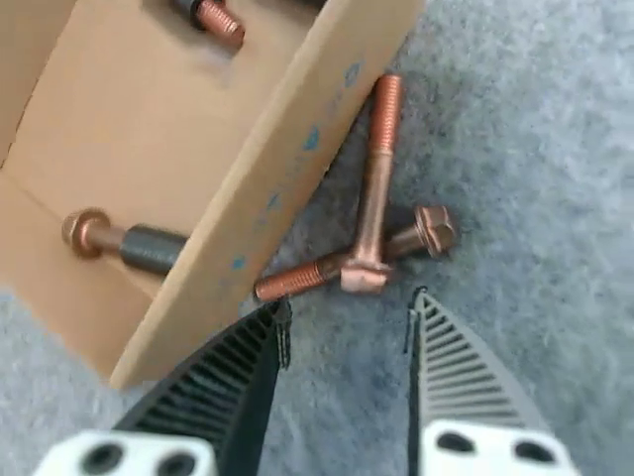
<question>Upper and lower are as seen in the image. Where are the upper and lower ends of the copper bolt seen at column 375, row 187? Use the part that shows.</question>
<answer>column 392, row 74 and column 360, row 293</answer>
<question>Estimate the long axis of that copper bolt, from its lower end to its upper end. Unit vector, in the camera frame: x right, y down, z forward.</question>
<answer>(0.16, -0.95, 0.26)</answer>
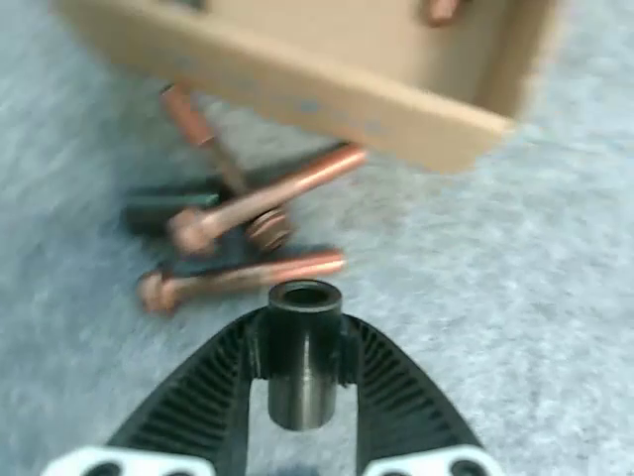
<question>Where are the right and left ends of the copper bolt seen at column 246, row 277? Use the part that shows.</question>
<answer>column 345, row 259 and column 138, row 297</answer>
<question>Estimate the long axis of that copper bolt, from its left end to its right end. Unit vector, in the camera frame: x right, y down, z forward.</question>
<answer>(0.98, -0.18, 0.08)</answer>
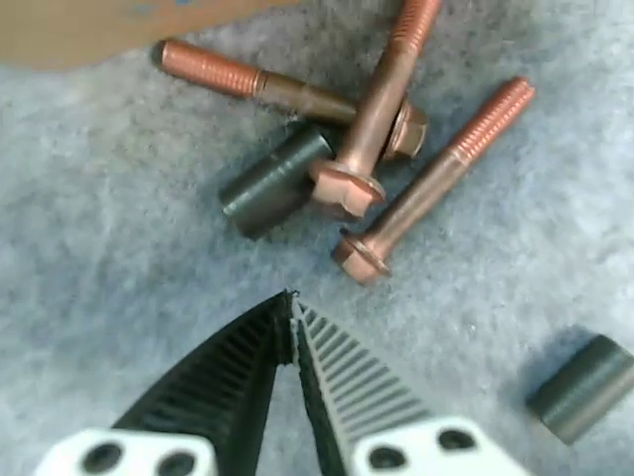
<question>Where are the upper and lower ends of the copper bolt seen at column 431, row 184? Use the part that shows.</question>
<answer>column 529, row 82 and column 346, row 272</answer>
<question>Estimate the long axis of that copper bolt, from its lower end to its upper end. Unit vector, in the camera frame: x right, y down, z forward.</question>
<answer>(0.69, -0.72, -0.02)</answer>
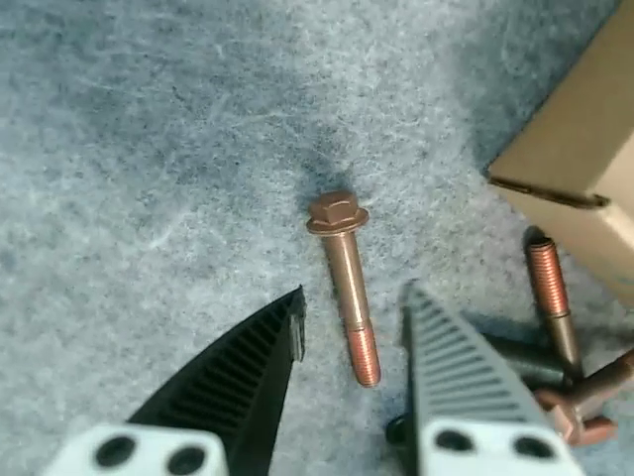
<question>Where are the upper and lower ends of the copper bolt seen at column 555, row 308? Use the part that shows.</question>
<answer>column 536, row 240 and column 575, row 381</answer>
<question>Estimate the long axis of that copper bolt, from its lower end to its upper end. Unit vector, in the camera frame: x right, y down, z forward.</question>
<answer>(-0.35, -0.92, -0.19)</answer>
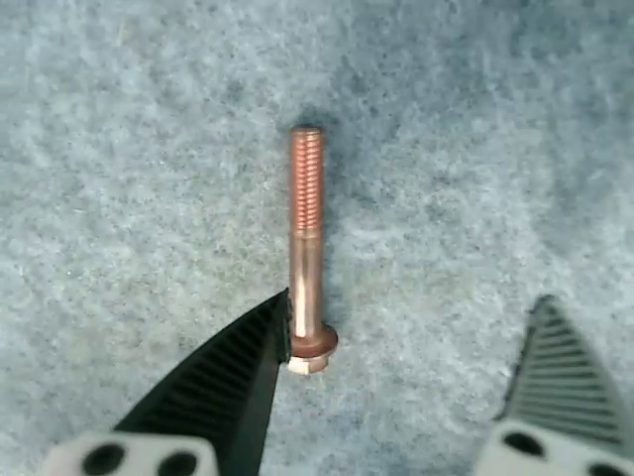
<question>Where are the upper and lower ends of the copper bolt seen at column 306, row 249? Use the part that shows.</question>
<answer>column 304, row 127 and column 308, row 373</answer>
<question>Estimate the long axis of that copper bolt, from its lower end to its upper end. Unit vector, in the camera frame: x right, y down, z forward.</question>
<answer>(-0.01, -0.91, -0.41)</answer>
